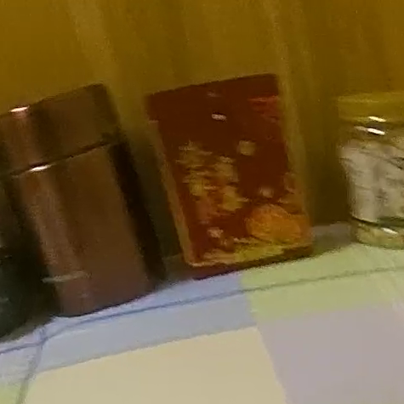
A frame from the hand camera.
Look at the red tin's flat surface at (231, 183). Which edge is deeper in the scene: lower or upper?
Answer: lower
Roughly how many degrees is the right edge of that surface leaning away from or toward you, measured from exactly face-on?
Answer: 7 degrees away
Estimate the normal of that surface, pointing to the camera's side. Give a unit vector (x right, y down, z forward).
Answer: (0.09, 0.18, -0.98)
